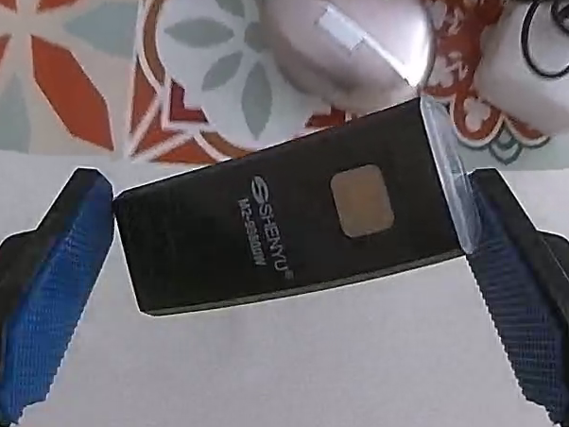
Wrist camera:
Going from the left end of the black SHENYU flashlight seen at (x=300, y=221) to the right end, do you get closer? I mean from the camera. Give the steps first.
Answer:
Ends: right (x=469, y=165); left (x=127, y=266)
Axis, left to right (right, down, forward): (0.91, -0.28, -0.30)
Result: yes
